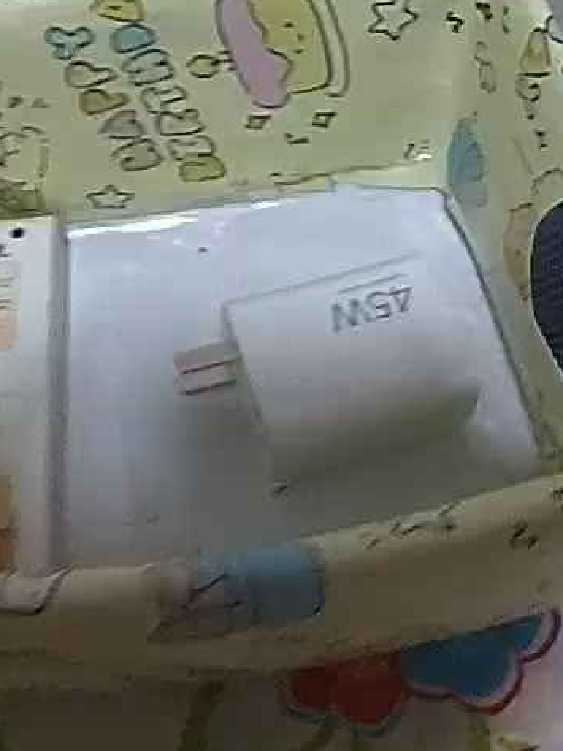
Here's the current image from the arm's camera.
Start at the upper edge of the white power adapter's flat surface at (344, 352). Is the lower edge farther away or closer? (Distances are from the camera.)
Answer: closer
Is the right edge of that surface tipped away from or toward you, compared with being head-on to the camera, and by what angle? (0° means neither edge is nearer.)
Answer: 6 degrees away
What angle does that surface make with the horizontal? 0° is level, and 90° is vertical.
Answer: 3 degrees
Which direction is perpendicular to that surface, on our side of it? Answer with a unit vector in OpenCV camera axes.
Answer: x=0.04, y=-0.42, z=-0.91
